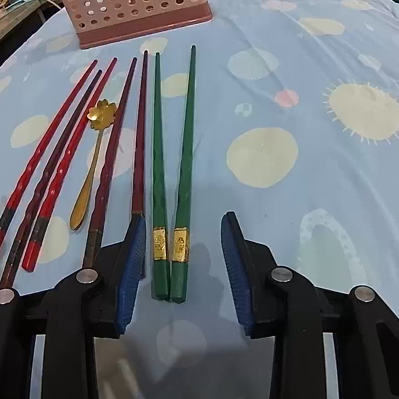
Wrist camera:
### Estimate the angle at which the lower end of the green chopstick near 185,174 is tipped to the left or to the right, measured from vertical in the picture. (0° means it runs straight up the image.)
Left by 4°.

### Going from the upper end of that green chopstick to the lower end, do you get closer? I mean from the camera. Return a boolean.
True

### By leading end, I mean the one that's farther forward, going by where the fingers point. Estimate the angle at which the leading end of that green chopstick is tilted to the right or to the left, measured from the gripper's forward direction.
Right by 4°.

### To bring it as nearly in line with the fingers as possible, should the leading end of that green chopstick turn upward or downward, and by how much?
Turn it down by 34°.

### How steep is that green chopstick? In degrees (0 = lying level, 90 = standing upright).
1°.

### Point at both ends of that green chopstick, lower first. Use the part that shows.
177,302 and 193,45

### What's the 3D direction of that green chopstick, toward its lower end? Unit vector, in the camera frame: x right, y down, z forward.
[-0.02, 0.85, -0.53]

